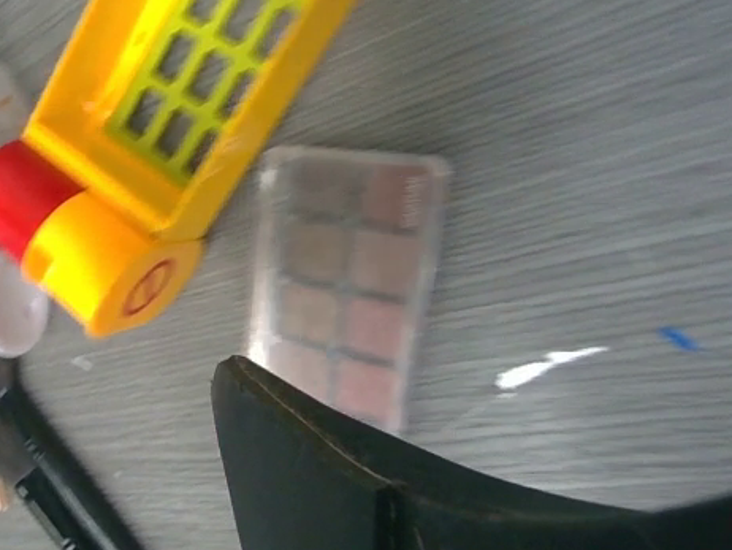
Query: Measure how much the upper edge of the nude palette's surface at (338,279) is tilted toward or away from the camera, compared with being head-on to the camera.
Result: 13° toward.
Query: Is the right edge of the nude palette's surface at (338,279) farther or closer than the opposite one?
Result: Closer.
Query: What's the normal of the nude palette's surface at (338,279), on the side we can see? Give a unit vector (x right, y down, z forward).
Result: [-0.28, 0.21, -0.94]
